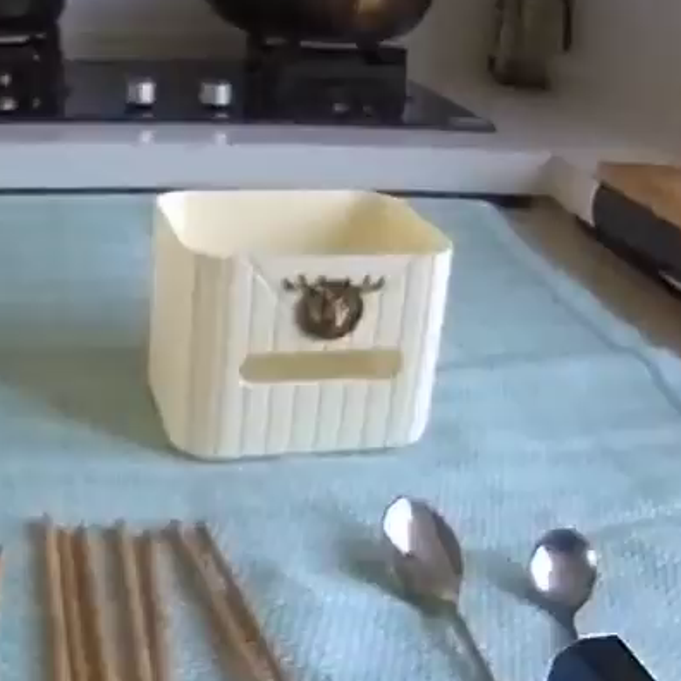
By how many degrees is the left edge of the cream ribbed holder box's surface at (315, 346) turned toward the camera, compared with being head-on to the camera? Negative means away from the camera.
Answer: 19
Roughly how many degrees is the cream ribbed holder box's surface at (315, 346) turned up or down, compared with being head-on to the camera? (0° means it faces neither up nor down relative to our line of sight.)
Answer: 26° down
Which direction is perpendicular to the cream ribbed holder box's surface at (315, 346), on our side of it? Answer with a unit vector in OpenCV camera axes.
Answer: x=0.31, y=0.42, z=-0.85
